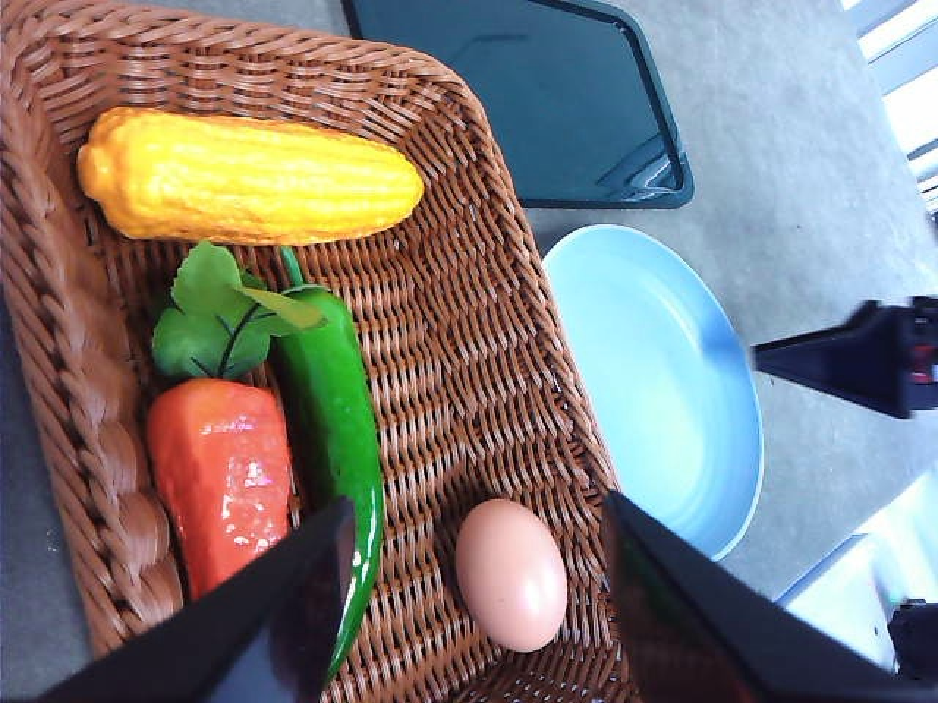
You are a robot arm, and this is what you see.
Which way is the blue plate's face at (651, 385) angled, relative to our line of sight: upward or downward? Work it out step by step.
Normal (right, down, forward): x=0.58, y=-0.27, z=-0.76
Result: Upward.
